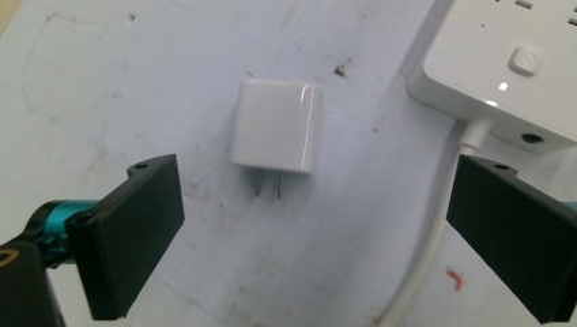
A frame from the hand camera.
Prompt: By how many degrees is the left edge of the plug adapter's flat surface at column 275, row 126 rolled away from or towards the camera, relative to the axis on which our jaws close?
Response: 8° away from the camera.

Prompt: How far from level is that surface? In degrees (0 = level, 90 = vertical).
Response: 3°.

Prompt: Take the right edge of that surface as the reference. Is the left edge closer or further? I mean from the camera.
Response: Further.

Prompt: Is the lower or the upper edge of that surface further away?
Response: The upper edge.

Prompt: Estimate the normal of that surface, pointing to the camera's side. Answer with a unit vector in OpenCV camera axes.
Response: [-0.13, -0.09, -0.99]

